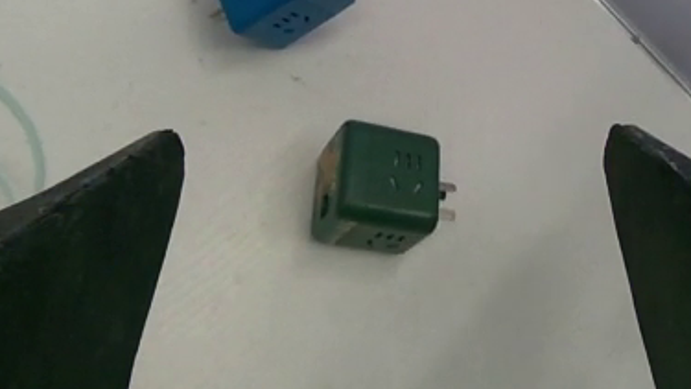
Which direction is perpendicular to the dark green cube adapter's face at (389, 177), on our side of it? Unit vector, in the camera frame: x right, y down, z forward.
[0.30, -0.30, -0.90]
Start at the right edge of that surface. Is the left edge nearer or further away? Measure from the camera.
nearer
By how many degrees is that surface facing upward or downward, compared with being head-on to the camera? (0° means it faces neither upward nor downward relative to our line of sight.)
20° upward
